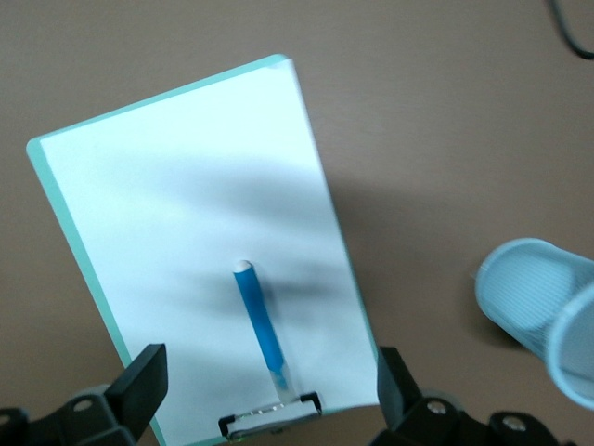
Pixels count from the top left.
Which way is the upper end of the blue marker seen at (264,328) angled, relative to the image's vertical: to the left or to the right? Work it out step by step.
Ends: upper (240,261); lower (290,402)
Result: Left.

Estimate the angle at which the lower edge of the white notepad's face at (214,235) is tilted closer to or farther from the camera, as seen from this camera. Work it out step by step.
Normal (right, down, forward): x=-0.01, y=0.18, z=-0.98
Result: Farther by 13°.

